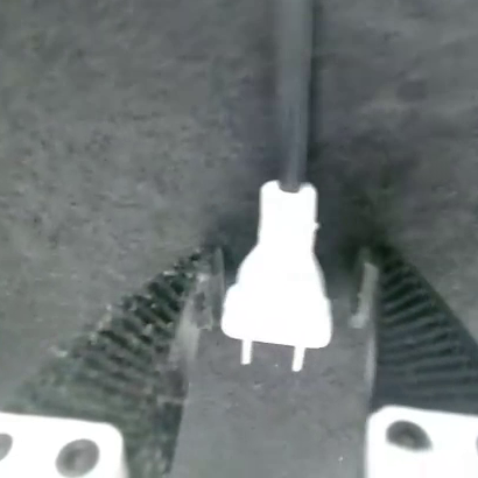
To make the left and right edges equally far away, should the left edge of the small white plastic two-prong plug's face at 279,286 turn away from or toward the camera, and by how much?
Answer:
Turn it toward the camera by 8°.
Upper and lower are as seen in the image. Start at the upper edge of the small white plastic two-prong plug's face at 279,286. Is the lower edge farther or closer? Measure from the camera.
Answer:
Farther.
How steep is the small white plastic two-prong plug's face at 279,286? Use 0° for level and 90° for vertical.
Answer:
15°.
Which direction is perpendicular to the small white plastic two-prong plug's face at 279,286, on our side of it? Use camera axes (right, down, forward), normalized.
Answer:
(-0.18, 0.52, -0.83)
